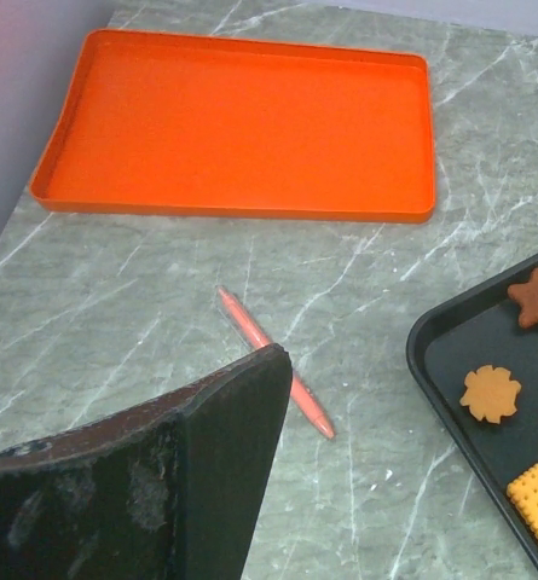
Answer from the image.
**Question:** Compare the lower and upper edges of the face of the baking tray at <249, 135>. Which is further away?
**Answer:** upper

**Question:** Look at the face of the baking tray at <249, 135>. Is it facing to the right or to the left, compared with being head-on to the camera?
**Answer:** left

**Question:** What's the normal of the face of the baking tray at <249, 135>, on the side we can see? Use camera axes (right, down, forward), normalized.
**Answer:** (-0.15, -0.45, -0.88)

